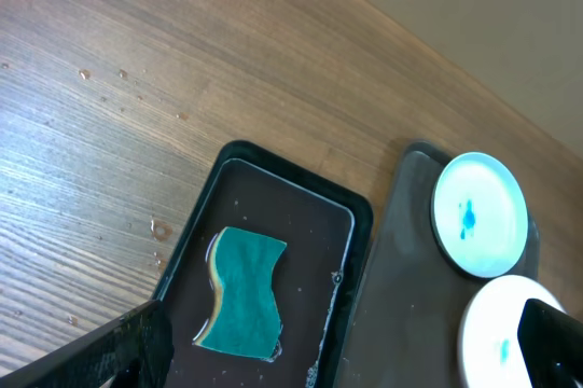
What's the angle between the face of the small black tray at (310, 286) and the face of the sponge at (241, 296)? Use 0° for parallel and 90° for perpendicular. 1°.
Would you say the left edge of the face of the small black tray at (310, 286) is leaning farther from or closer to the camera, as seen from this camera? Closer to the camera.
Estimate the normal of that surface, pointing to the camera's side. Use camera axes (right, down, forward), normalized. [0.31, -0.27, -0.91]
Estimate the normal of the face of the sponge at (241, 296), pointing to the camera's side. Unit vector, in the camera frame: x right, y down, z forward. [0.30, -0.29, -0.91]
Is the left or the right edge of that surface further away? The right edge.
